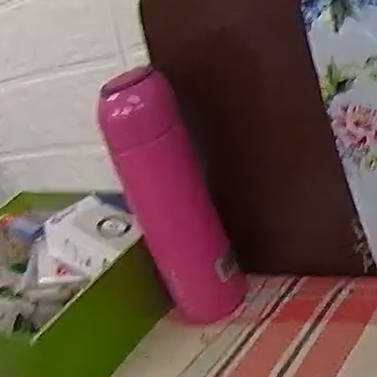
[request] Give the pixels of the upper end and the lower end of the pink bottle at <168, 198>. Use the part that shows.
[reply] <125, 72> and <221, 320>
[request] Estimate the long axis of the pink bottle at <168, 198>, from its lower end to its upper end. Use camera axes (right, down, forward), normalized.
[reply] x=-0.36, y=-0.87, z=-0.35
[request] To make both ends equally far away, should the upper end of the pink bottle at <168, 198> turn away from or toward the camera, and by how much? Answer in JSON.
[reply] {"turn": "away", "degrees": 21}
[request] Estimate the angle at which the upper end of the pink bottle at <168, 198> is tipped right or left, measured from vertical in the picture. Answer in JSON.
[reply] {"direction": "left", "degrees": 21}
